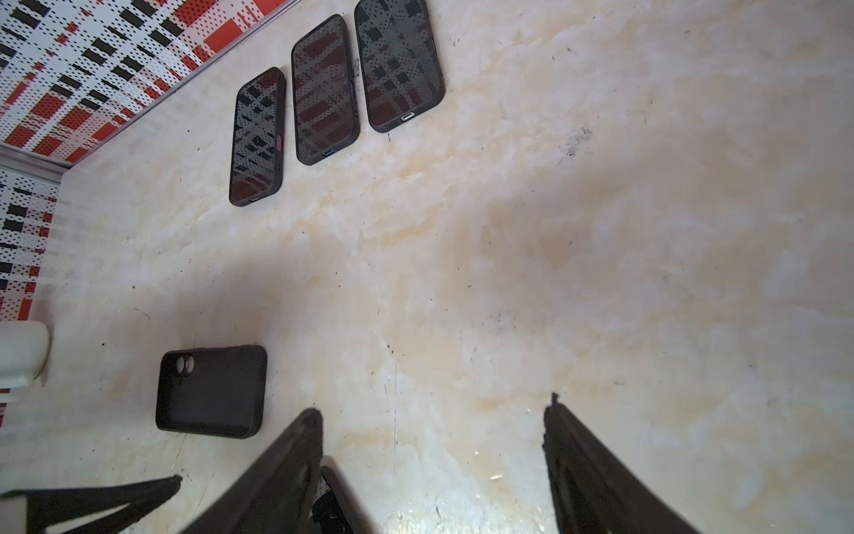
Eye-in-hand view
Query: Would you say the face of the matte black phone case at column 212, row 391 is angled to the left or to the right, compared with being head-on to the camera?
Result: left
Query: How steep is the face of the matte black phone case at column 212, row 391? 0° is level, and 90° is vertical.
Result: 1°
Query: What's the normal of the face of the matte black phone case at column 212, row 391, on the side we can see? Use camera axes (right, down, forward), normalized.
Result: (-0.43, -0.18, -0.89)
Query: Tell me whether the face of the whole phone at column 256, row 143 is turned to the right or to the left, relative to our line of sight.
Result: left
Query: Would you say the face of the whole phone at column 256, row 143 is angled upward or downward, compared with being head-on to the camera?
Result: up
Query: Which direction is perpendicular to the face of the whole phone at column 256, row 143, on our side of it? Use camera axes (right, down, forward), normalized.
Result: (-0.41, -0.18, -0.90)
